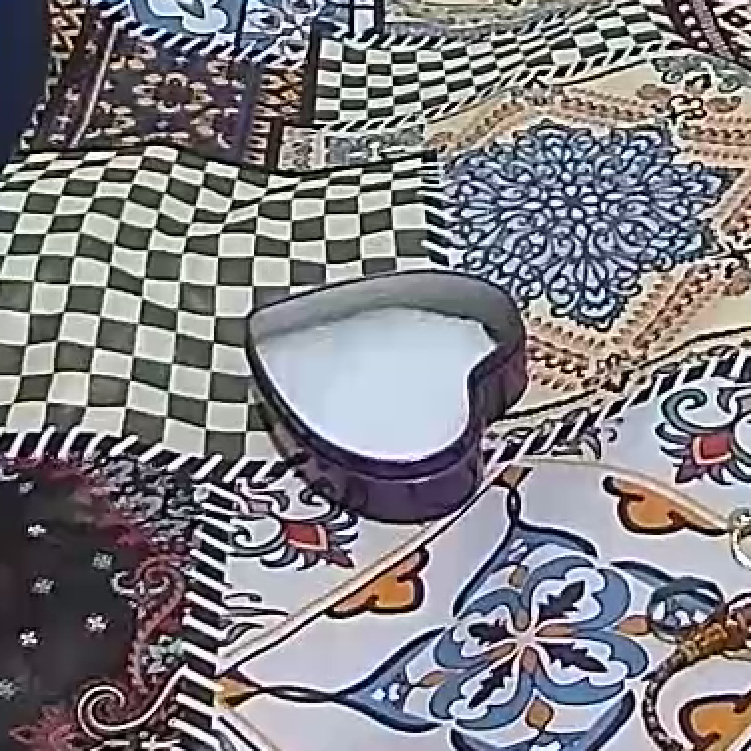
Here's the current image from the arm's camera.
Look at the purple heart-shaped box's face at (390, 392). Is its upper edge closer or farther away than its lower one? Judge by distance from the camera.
farther away

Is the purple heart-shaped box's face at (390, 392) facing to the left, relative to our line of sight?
yep

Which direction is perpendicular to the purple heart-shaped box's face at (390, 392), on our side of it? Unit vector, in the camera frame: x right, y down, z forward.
[-0.12, -0.70, -0.71]

